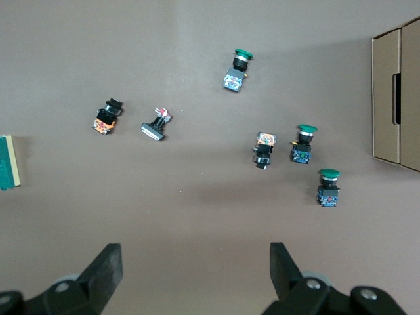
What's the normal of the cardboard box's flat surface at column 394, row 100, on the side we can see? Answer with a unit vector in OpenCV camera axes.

(-0.99, 0.11, 0.09)

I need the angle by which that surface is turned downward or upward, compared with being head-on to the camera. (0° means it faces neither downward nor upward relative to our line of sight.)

7° down

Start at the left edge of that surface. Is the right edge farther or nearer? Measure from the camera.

nearer

